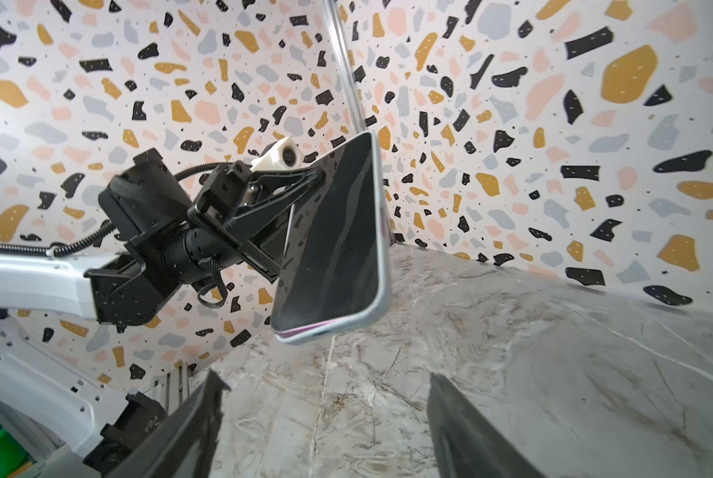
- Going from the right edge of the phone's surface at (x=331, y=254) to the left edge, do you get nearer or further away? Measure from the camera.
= Further away
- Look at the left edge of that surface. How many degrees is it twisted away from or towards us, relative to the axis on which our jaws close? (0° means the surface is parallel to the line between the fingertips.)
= 37 degrees away
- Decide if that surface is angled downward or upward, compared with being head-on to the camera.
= Up
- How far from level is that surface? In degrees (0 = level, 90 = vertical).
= 29 degrees
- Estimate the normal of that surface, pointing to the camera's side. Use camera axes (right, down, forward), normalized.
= (-0.52, -0.56, -0.64)
